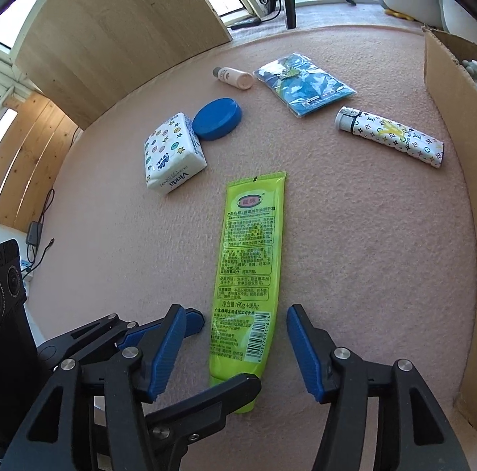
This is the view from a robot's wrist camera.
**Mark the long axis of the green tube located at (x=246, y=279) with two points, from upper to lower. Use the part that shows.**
(x=258, y=168) and (x=233, y=388)

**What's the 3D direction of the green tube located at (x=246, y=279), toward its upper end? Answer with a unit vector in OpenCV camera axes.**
x=0.12, y=-0.94, z=0.33

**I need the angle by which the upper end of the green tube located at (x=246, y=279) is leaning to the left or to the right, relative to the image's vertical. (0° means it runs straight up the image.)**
6° to the right

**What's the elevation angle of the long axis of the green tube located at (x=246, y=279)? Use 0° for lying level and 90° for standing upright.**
3°

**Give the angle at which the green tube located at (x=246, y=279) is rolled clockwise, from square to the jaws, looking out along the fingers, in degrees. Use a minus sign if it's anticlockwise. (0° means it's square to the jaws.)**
8

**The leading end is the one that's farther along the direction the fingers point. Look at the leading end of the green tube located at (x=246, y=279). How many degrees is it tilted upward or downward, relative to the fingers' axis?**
60° upward

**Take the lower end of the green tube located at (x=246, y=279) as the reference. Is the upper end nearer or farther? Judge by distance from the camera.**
Farther

